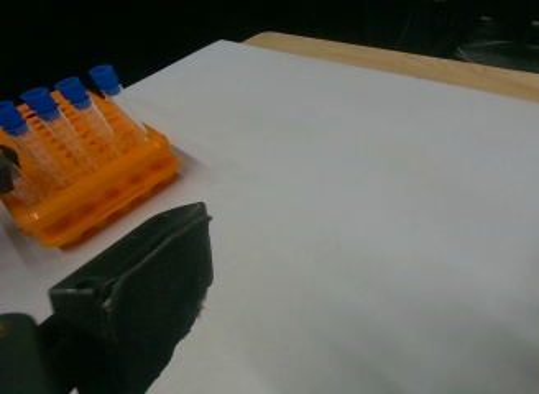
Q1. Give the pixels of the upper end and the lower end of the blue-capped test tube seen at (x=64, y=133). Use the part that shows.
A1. (x=31, y=90) and (x=93, y=171)

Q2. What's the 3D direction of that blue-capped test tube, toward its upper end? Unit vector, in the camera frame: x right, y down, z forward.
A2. [-0.18, -0.67, -0.72]

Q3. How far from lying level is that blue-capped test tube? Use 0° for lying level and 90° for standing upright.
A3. 82°

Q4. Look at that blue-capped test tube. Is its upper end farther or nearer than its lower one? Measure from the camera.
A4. nearer

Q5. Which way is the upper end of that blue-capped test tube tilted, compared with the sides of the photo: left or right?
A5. left

